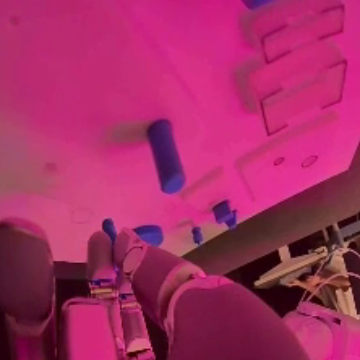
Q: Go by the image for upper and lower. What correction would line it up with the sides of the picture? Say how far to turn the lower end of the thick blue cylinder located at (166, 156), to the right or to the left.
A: turn it left by 16°
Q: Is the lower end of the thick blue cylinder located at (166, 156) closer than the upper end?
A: yep
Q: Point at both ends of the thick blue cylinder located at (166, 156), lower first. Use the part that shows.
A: (176, 192) and (156, 121)
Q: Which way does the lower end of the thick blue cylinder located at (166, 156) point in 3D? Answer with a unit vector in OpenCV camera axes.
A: [0.28, 0.79, -0.54]
